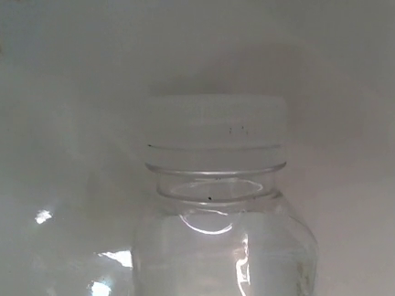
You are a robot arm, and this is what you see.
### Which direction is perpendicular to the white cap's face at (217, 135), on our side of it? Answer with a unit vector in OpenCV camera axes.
x=0.02, y=0.08, z=-1.00

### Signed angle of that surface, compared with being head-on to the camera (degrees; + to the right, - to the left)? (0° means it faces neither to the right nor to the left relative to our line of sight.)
4

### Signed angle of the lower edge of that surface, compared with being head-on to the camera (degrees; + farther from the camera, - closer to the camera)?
3

